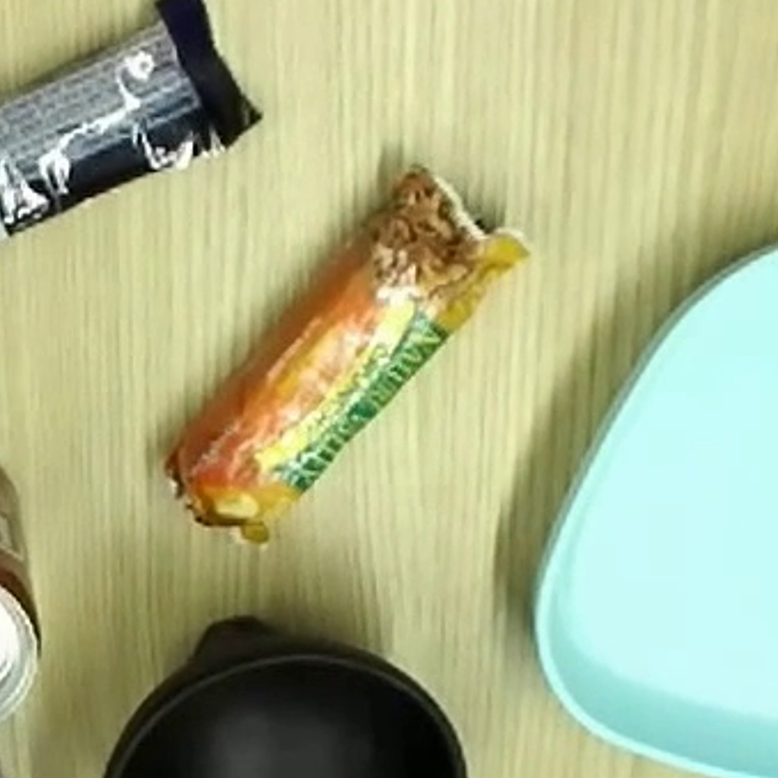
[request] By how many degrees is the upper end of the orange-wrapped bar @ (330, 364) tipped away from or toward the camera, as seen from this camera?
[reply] toward the camera by 4°
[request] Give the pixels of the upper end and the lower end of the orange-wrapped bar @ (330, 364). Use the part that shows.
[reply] (479, 200) and (192, 516)
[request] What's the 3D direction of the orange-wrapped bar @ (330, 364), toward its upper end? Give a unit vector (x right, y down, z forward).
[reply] (0.68, -0.73, -0.05)
